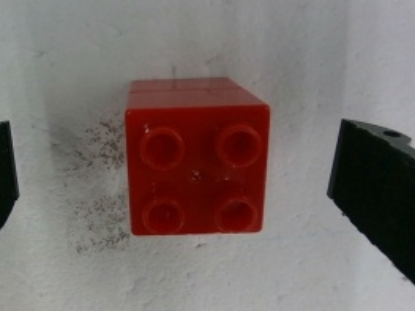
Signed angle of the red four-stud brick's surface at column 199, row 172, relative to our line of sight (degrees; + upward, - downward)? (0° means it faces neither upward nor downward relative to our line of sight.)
-21

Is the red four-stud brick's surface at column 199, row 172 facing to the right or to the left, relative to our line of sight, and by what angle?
9 degrees right.

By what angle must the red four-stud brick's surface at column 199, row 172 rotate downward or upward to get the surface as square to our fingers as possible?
Turn it 5 degrees down.

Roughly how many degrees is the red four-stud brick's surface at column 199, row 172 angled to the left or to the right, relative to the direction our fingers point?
2 degrees left.

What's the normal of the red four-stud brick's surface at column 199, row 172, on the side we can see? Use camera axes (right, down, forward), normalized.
[0.17, 0.31, -0.93]

